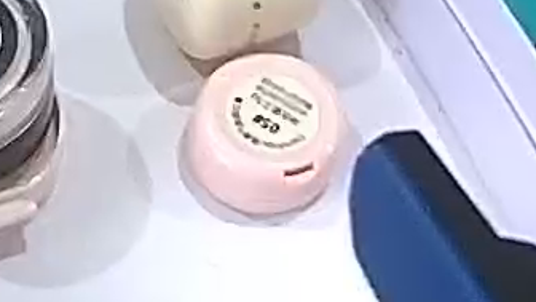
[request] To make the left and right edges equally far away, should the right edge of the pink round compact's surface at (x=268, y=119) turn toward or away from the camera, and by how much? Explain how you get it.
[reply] Normal (right, down, forward): (0.18, -0.51, -0.84)
Result: turn it toward the camera by 12°
